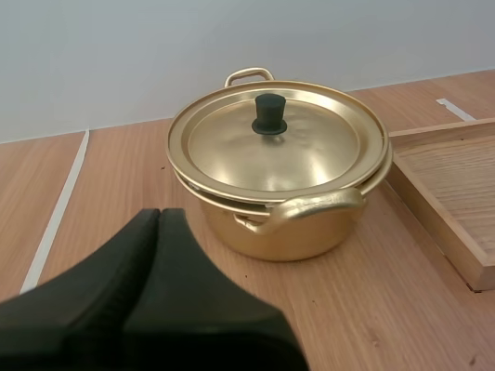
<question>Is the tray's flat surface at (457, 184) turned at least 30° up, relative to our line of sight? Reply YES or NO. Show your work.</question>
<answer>Normal (right, down, forward): [-0.08, -0.77, -0.63]
Result: YES</answer>
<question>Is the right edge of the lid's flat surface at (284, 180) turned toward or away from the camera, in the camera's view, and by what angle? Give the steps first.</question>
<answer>Normal (right, down, forward): [-0.06, -0.76, -0.65]
Result: 0°</answer>
